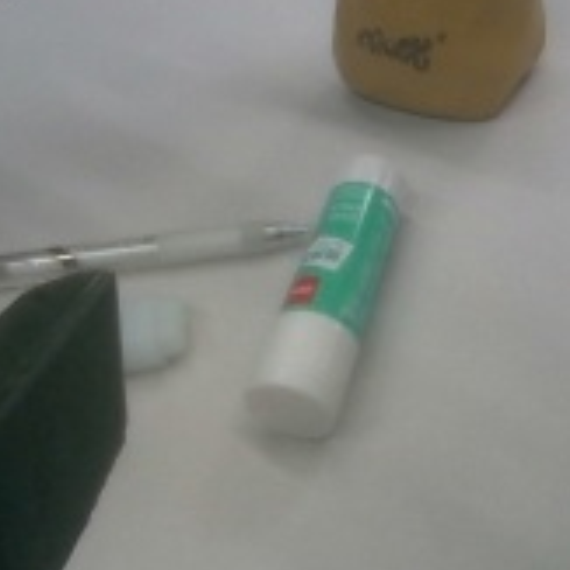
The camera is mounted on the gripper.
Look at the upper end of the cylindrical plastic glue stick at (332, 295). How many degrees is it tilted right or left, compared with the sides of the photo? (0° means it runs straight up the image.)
19° right

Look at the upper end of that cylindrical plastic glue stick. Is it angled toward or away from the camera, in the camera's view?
Away

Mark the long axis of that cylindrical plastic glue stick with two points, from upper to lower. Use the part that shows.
(381, 158) and (283, 434)

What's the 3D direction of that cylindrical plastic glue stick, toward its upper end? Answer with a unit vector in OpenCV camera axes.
x=0.30, y=-0.74, z=0.61

